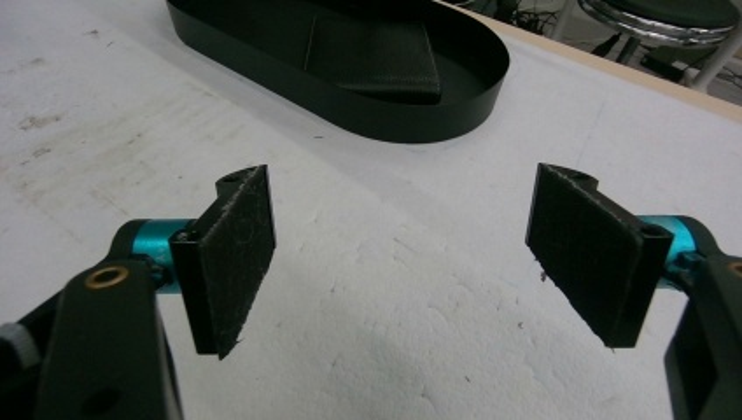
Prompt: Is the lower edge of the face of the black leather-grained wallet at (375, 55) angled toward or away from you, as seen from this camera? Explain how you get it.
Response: Normal (right, down, forward): (0.00, -0.65, -0.76)
Result: Toward me.

